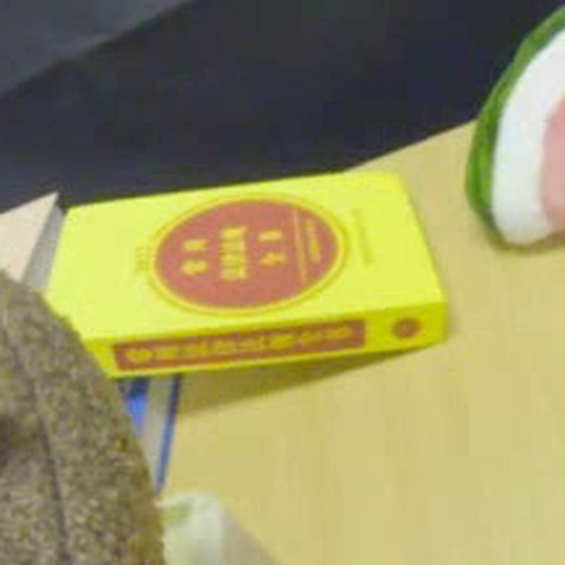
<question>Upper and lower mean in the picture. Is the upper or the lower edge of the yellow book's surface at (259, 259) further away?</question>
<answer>The upper edge</answer>
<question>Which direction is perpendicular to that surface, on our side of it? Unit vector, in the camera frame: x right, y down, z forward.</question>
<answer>x=-0.09, y=-0.72, z=-0.69</answer>
